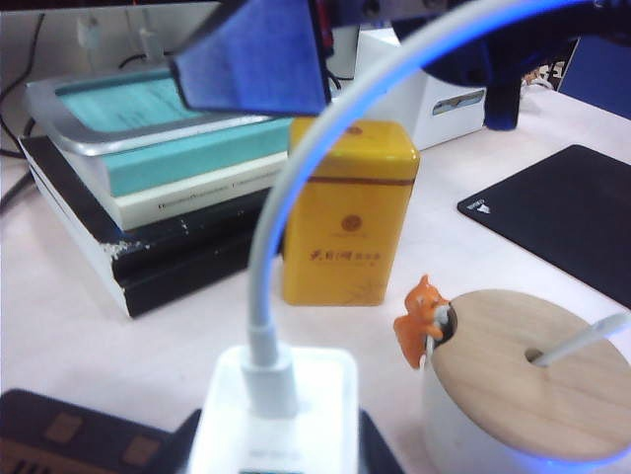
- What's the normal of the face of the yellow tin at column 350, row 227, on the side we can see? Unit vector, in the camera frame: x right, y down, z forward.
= (0.08, 0.61, -0.79)
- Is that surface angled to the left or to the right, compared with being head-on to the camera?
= right
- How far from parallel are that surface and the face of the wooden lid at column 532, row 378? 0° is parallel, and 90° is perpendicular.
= 89°
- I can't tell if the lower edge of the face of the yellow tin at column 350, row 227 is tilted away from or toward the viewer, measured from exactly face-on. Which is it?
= away
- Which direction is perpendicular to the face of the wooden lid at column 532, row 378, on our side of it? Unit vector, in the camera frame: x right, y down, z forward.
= (0.07, -0.81, -0.59)
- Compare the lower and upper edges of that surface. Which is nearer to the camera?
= lower
